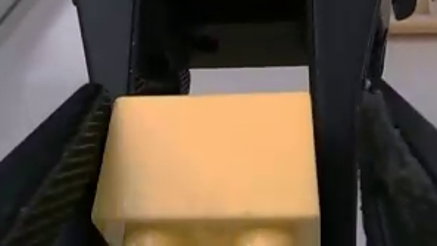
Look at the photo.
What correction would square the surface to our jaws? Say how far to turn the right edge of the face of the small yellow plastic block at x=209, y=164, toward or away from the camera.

turn it 5 degrees away from the camera

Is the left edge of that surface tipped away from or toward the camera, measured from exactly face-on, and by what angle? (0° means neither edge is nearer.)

8 degrees away

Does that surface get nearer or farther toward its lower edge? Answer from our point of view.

nearer

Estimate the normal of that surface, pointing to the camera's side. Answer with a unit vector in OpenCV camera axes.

x=-0.12, y=-0.36, z=-0.92

